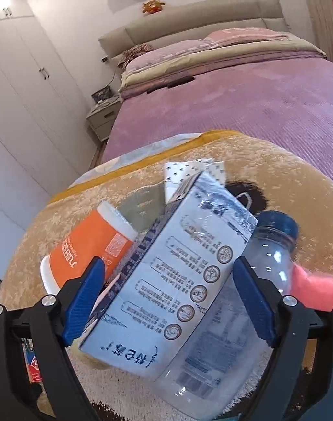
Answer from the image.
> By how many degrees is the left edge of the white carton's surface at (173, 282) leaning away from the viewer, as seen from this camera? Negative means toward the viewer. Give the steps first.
Normal (right, down, forward): x=0.27, y=-0.20, z=-0.94
Result: -18
